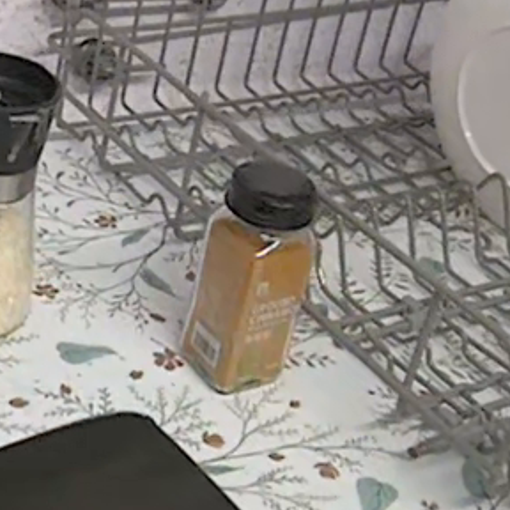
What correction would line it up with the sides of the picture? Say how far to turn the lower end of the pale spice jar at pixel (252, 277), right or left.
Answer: turn it right by 13°
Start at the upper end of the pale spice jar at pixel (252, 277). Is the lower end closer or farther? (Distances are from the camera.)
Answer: farther
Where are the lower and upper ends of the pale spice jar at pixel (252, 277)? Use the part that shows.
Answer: (226, 393) and (278, 160)
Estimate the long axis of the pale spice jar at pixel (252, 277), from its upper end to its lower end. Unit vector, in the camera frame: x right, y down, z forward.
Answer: x=-0.20, y=0.88, z=0.44
